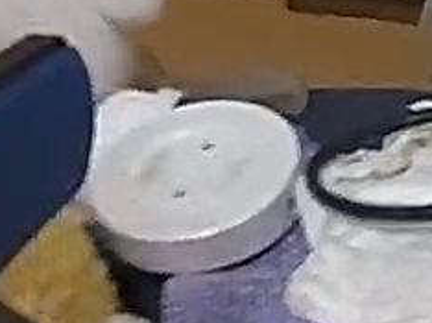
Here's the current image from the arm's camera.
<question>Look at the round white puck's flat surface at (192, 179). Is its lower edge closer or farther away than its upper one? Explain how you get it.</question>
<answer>Normal (right, down, forward): x=-0.23, y=-0.76, z=-0.61
Result: Closer</answer>
